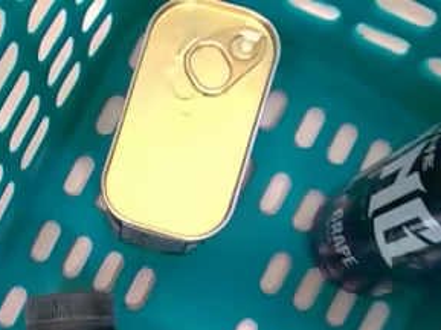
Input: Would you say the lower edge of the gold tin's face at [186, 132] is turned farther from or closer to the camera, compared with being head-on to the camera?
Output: Closer
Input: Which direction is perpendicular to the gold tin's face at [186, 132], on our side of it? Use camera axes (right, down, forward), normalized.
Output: (0.21, -0.32, -0.92)
